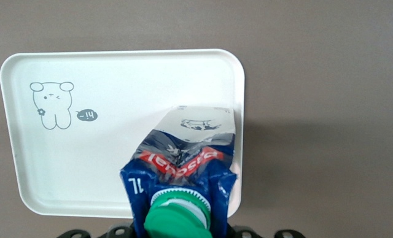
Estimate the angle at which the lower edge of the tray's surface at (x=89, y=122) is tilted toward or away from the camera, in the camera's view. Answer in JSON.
{"direction": "away", "degrees": 11}

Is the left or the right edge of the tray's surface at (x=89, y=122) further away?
left

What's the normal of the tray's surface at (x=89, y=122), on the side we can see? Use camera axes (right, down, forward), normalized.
x=-0.10, y=0.16, z=-0.98

